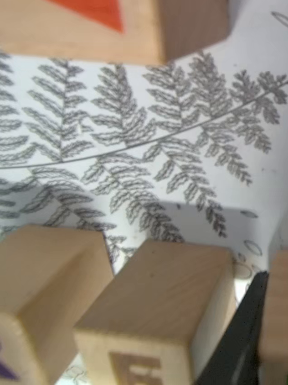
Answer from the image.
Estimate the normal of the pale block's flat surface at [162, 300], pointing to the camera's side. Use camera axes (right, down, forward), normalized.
[-0.19, -0.81, -0.55]
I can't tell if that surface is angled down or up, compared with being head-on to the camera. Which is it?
up
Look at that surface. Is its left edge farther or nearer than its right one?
farther
